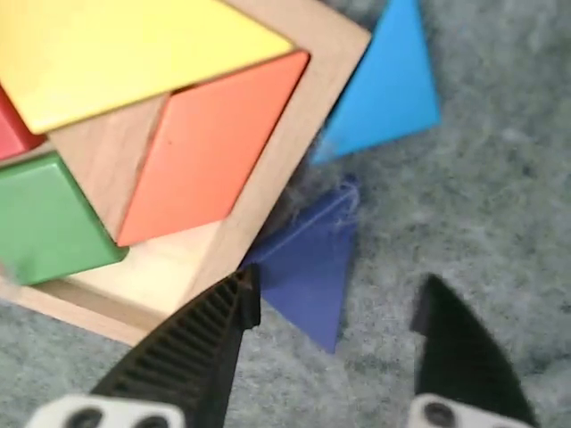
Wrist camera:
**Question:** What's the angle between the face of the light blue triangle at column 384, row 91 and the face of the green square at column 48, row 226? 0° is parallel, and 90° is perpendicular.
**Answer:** 2°

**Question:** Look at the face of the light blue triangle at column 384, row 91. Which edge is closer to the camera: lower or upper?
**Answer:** the upper edge

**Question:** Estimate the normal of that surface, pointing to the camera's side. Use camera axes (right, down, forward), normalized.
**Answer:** [-0.07, 0.47, -0.88]

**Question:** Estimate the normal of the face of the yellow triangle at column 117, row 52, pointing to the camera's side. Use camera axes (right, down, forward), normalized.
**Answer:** [-0.04, 0.46, -0.89]

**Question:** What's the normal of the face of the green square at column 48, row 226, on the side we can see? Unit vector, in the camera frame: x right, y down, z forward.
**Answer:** [-0.07, 0.45, -0.89]

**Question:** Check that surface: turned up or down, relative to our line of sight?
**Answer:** down

